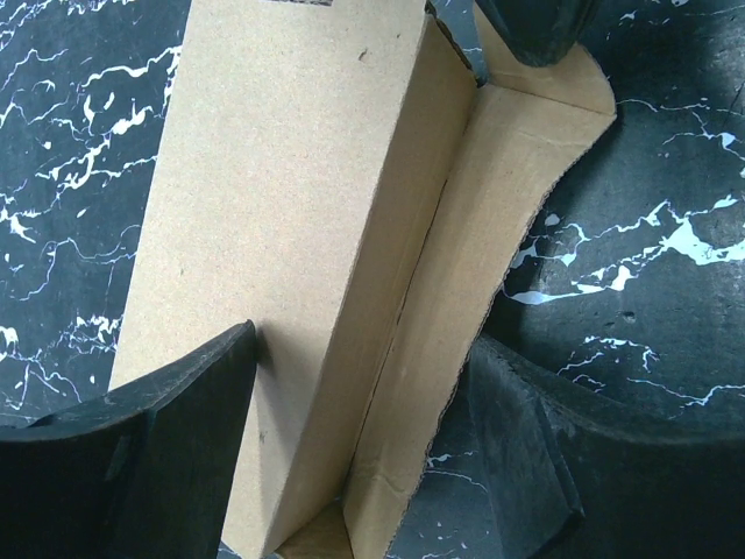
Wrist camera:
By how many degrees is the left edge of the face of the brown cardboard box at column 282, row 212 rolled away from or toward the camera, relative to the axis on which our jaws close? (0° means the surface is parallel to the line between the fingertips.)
away by 26 deg

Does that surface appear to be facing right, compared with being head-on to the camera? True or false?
false

